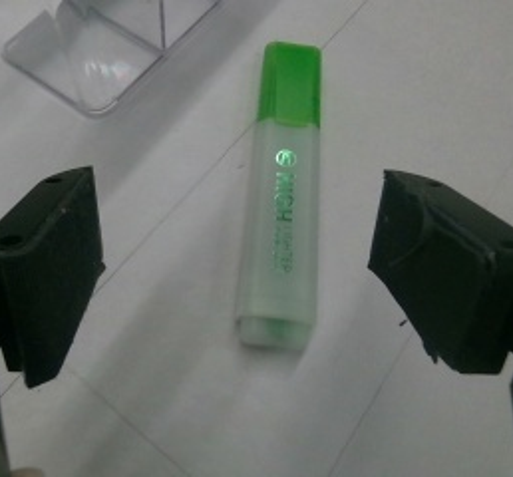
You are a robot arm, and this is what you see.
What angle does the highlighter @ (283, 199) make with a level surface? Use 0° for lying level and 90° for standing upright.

0 degrees

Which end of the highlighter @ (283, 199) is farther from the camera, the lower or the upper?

the upper end

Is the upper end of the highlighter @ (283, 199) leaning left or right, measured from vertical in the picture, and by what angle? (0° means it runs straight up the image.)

right by 3 degrees

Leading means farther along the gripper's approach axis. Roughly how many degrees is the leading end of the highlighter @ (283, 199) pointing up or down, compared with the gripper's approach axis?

up by 51 degrees

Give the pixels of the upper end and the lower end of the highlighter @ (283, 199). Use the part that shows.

(290, 42) and (275, 346)

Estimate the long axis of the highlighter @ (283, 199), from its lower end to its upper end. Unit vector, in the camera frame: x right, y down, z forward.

x=0.07, y=-0.92, z=0.38

